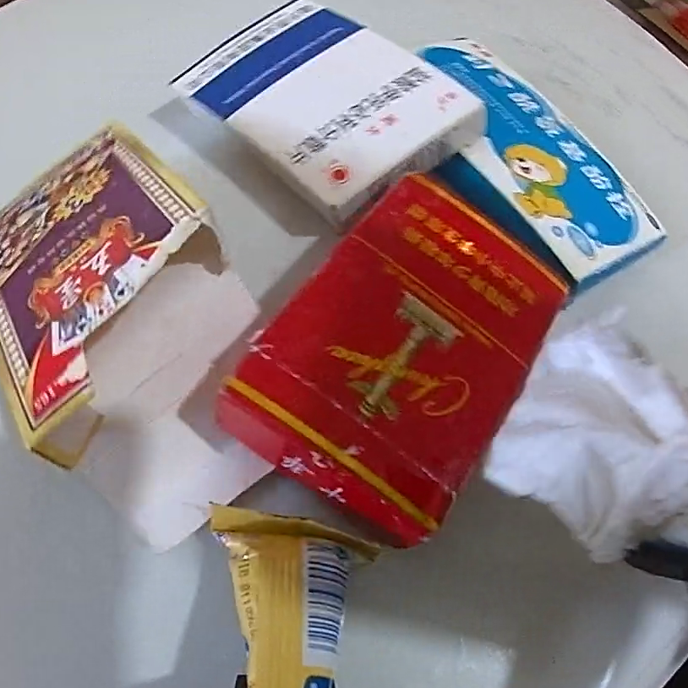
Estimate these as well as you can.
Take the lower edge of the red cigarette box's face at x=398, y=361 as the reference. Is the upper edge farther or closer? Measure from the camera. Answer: Farther
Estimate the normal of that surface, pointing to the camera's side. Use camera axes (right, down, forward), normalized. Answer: [0.23, -0.39, -0.89]
